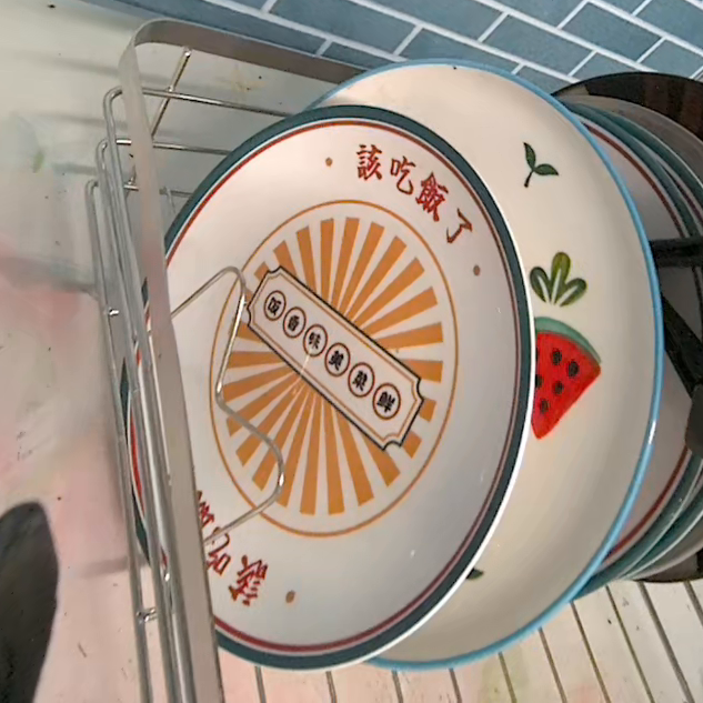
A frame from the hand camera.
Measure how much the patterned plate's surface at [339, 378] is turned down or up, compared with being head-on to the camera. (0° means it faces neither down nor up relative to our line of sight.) Up by 6 degrees
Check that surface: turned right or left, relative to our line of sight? Left
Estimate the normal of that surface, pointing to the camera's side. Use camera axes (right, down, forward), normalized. x=-0.54, y=-0.12, z=-0.83
